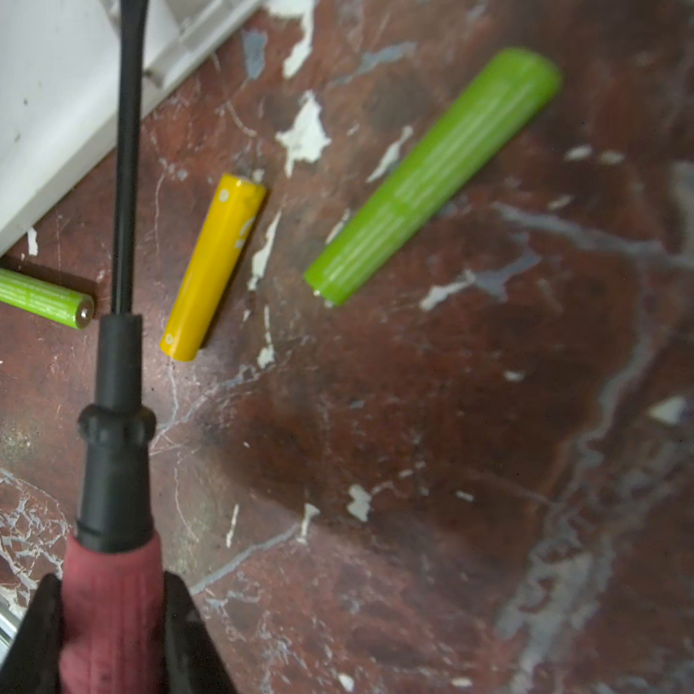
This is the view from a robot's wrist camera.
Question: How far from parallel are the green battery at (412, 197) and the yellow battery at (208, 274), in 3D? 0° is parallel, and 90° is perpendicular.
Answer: 14 degrees.

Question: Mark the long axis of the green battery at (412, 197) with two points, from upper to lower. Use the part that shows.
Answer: (541, 56) and (322, 296)

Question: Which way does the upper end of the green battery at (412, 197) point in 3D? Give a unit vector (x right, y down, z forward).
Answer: (0.68, -0.71, -0.21)

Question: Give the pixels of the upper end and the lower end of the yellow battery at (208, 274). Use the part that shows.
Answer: (246, 179) and (174, 358)

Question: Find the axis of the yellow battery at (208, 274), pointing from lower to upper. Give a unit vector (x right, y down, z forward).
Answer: (0.49, -0.83, -0.27)

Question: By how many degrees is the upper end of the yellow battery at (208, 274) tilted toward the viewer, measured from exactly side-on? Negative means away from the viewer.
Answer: 16

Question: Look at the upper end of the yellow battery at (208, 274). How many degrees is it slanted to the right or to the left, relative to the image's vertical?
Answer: 22 degrees right.

